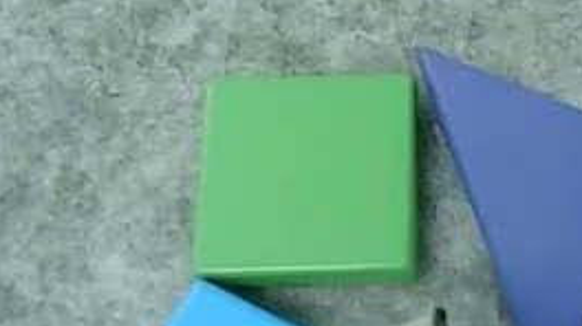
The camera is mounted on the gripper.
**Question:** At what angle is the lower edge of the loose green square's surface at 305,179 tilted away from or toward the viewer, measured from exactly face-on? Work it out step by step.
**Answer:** Normal (right, down, forward): (-0.19, -0.40, -0.90)
Result: 23° toward the viewer

